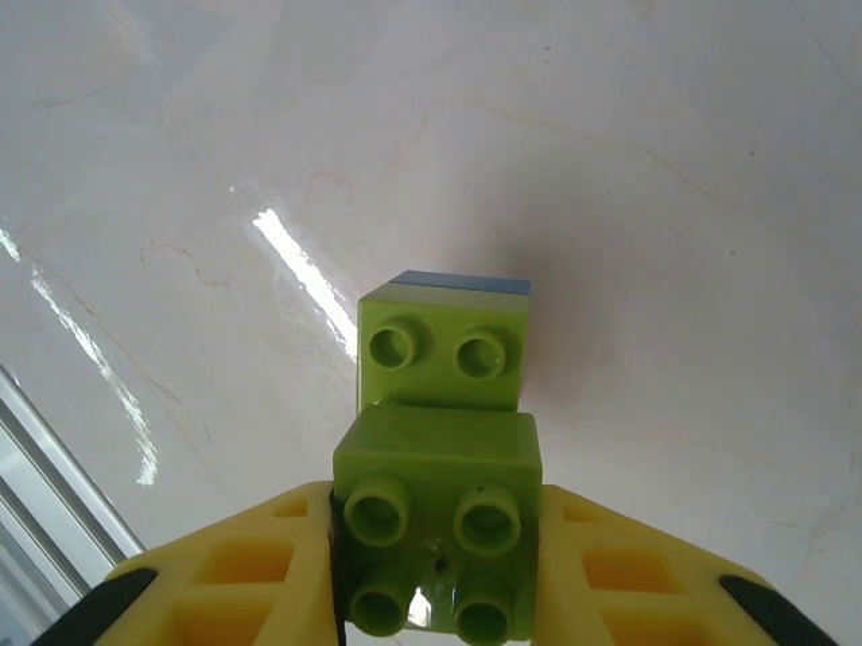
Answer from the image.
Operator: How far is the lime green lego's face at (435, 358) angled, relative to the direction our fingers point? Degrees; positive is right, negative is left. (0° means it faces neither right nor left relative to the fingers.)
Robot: -8
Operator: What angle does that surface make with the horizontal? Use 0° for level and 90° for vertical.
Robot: 6 degrees
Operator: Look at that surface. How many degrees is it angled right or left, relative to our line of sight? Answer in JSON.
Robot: {"direction": "left", "degrees": 8}
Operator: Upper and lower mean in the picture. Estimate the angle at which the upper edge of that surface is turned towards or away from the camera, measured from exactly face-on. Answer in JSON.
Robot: {"direction": "towards", "degrees": 13}
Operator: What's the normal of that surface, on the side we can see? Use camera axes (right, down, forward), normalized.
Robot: (-0.14, 0.15, -0.98)
